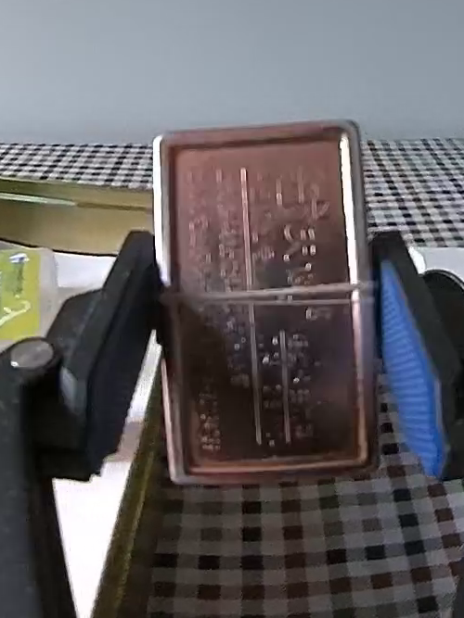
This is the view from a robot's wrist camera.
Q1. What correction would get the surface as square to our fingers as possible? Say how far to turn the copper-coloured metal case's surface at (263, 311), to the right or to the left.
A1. turn it to the right by 2°

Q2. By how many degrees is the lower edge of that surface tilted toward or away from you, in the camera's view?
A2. away from me by 4°

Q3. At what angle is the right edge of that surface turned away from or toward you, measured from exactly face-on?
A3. toward me by 1°

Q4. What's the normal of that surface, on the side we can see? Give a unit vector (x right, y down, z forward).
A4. [-0.07, 0.07, -1.00]

